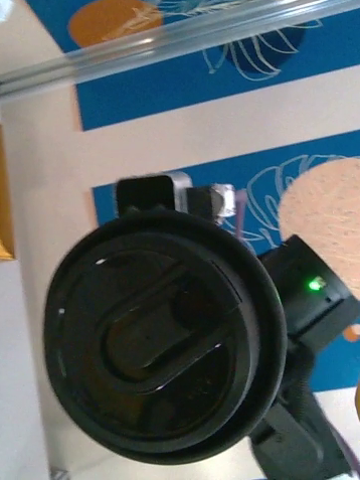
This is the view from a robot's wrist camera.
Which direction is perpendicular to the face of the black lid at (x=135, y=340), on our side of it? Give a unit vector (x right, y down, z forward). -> x=-0.25, y=0.00, z=-0.97
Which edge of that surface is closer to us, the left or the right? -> The right edge.
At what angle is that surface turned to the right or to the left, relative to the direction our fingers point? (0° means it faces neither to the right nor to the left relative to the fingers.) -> To the left by 20 degrees.
